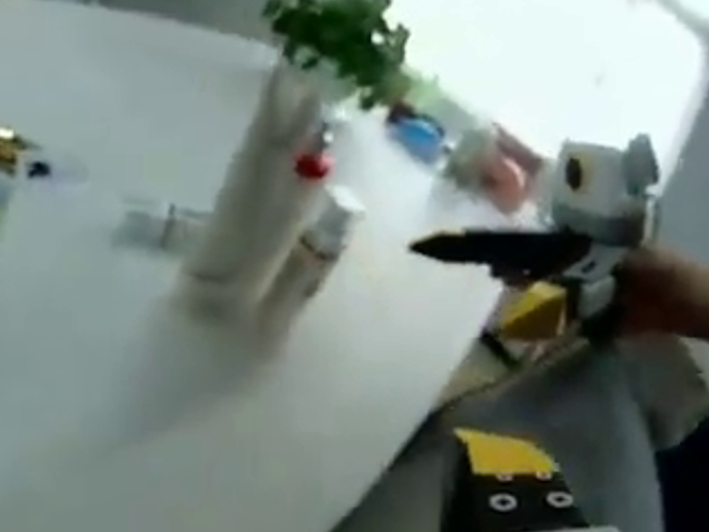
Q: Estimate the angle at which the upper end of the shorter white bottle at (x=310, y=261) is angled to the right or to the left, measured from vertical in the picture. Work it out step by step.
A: Ends: upper (x=352, y=192); lower (x=265, y=329)
Result: to the right by 32°
